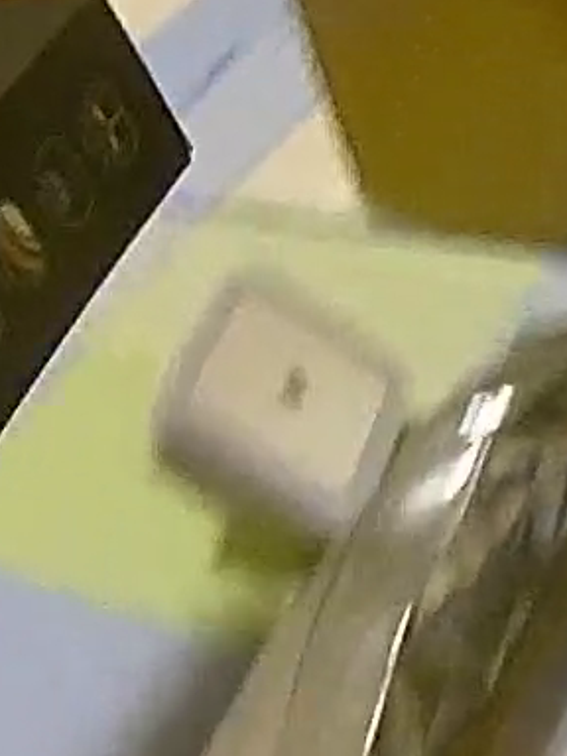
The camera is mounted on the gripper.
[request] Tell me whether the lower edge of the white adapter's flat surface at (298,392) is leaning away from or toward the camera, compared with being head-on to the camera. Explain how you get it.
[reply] Normal (right, down, forward): x=0.43, y=-0.55, z=-0.72
Result: toward the camera
